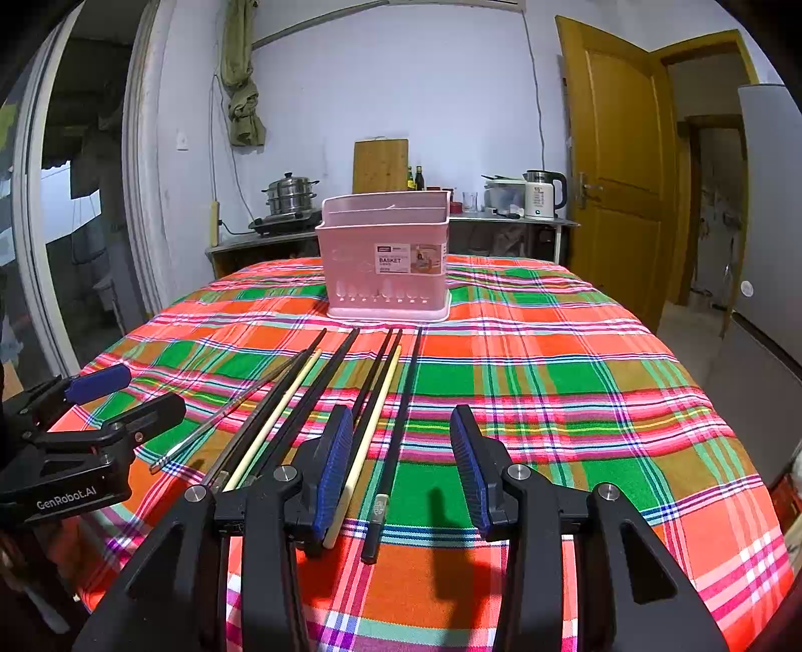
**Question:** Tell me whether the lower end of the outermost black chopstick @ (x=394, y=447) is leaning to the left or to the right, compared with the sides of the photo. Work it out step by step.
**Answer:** Ends: lower (x=365, y=563); upper (x=421, y=328)
Result: left

